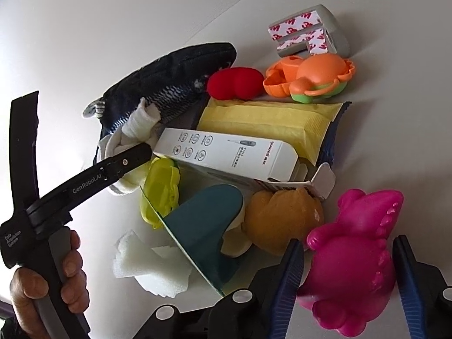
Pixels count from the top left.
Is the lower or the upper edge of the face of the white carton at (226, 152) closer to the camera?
lower
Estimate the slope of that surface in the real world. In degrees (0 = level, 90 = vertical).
2°
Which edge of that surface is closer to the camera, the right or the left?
right
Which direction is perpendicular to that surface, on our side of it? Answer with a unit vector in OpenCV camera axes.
[-0.62, -0.40, -0.67]
